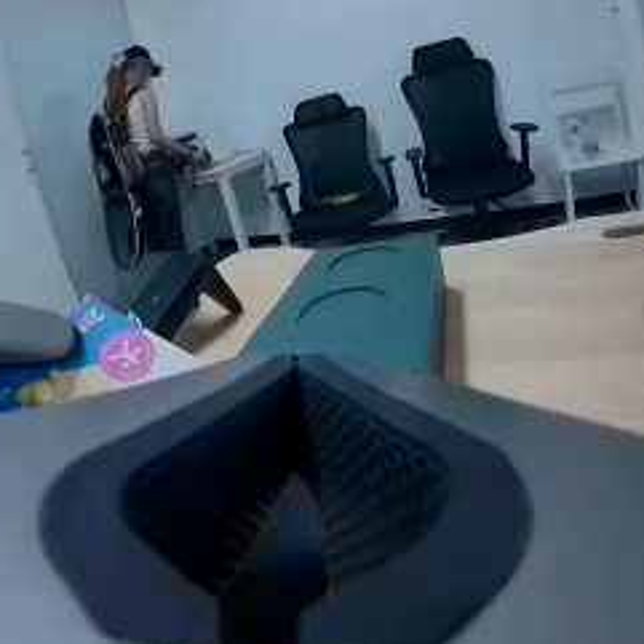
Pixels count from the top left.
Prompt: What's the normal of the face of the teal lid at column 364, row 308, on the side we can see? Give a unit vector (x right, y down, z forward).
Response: [-0.26, -0.83, -0.49]

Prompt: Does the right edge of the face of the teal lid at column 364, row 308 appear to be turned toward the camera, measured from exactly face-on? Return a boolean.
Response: true

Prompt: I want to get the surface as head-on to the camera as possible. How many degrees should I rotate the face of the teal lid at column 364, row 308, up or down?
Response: turn it 60° down

